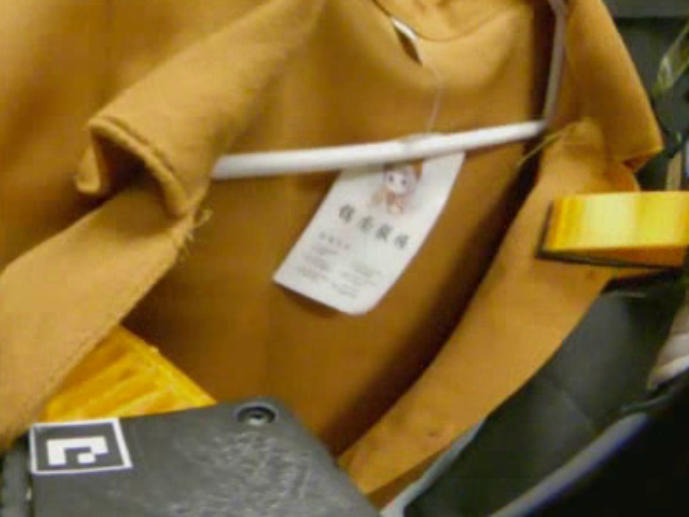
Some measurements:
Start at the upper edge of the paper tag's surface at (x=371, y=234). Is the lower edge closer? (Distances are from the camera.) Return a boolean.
False

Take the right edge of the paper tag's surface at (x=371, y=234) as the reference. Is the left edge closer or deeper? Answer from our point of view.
Closer.

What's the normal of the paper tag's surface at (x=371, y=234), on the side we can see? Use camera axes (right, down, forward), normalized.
[0.40, 0.32, -0.86]

